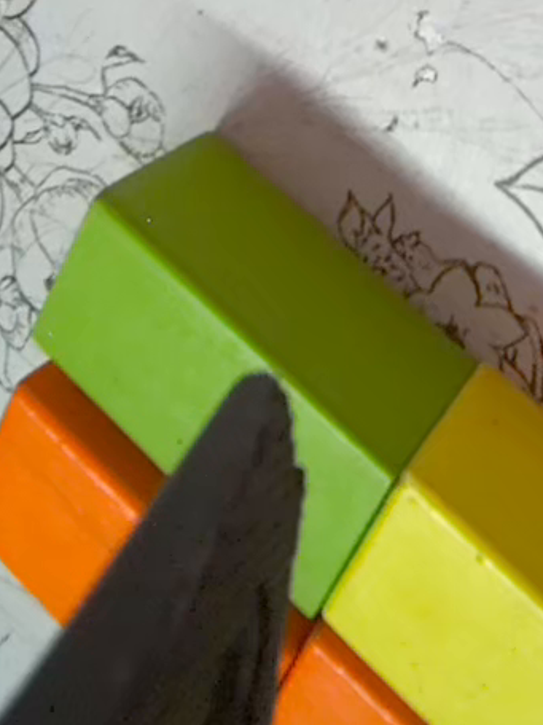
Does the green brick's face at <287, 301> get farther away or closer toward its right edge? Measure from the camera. farther away
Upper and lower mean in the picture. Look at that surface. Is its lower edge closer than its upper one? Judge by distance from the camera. yes
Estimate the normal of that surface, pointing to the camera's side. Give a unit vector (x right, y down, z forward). [0.35, -0.62, -0.70]
